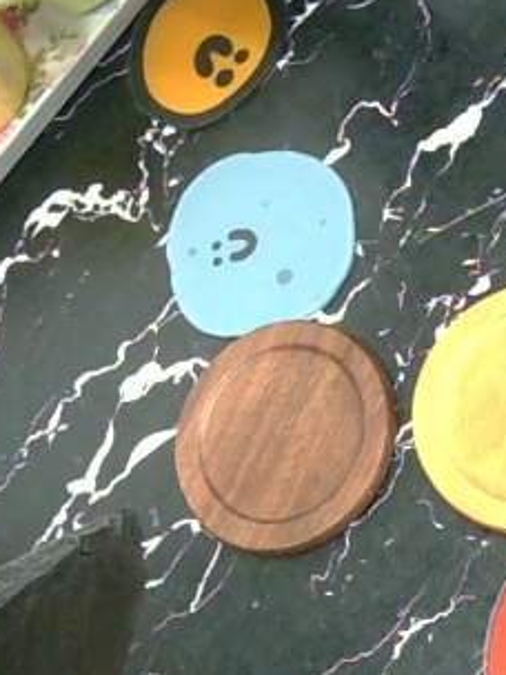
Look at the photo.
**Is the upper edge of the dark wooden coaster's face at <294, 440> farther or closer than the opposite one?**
Farther

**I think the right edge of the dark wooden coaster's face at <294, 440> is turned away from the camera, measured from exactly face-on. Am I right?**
No

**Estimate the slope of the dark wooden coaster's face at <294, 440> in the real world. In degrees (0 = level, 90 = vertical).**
0 degrees

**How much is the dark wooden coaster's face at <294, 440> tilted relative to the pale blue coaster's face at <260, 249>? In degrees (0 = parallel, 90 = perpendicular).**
1 degree

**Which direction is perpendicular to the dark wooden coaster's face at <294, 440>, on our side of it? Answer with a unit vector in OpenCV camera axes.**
x=-0.50, y=-0.35, z=-0.79

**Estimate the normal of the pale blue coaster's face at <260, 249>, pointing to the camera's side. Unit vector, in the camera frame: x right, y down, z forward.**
x=-0.48, y=-0.36, z=-0.80

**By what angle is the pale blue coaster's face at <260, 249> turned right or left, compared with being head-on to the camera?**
32 degrees left

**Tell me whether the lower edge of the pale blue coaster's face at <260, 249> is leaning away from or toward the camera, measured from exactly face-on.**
Toward the camera

